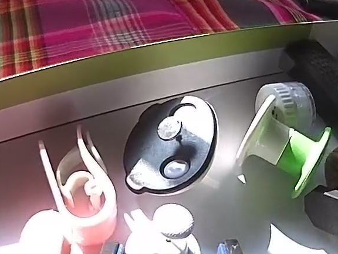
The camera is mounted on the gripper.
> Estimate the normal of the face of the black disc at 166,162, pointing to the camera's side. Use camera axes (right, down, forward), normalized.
x=-0.41, y=-0.58, z=-0.70
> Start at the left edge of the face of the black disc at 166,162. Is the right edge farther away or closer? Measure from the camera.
closer
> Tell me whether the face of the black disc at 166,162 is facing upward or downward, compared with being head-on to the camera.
upward
